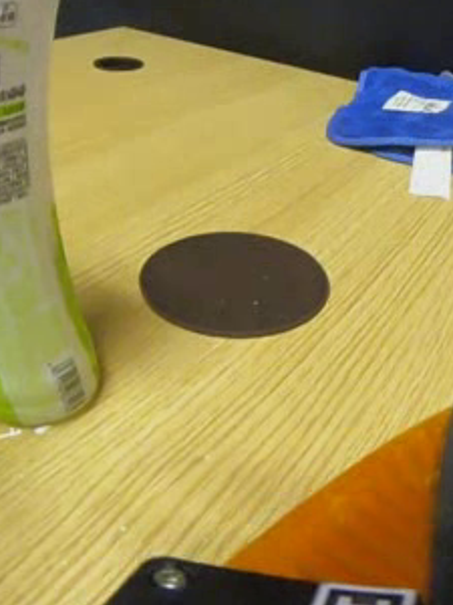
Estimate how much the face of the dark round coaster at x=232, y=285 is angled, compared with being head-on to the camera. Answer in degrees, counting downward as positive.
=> -54
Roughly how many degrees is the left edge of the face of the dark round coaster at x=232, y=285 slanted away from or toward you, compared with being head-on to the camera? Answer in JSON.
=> {"direction": "away", "degrees": 2}
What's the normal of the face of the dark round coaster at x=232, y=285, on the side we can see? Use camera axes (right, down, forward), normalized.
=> (-0.03, -0.79, -0.61)
